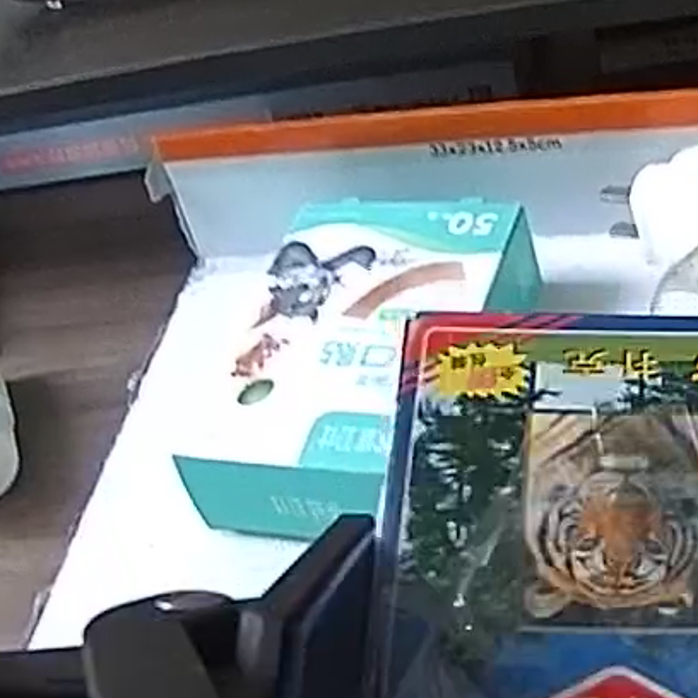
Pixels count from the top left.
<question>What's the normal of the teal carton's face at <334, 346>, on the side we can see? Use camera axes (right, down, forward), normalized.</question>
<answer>x=-0.29, y=-0.70, z=-0.66</answer>
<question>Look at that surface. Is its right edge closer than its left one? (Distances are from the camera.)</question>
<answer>yes</answer>
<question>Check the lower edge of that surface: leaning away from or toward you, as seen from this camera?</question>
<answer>toward me</answer>
